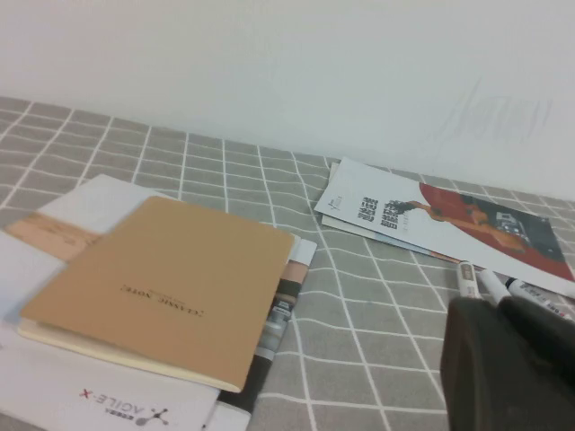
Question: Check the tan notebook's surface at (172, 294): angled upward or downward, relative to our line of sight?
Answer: upward

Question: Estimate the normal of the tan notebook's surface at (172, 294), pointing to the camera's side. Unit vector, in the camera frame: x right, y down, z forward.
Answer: (0.22, -0.87, -0.43)

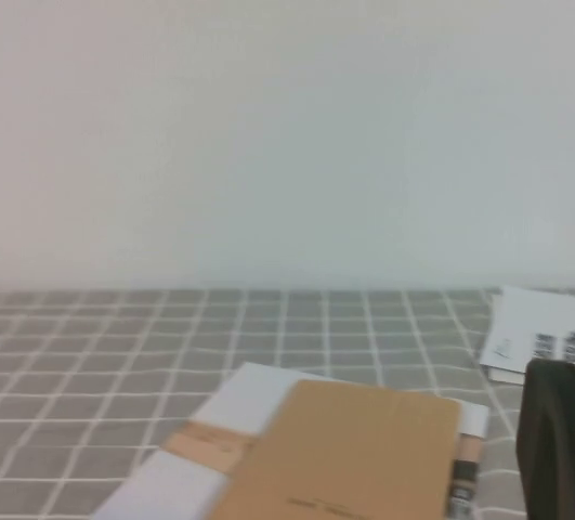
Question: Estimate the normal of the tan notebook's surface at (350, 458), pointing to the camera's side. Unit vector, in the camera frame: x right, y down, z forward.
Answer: (-0.02, -0.94, -0.34)

